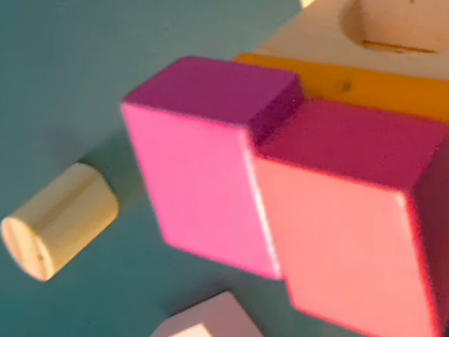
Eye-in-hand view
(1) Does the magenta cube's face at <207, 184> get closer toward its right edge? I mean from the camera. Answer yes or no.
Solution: yes
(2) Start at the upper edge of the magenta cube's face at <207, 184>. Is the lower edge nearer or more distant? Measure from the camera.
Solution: more distant
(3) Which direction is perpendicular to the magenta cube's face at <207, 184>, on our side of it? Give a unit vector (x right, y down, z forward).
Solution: [-0.65, 0.56, -0.51]
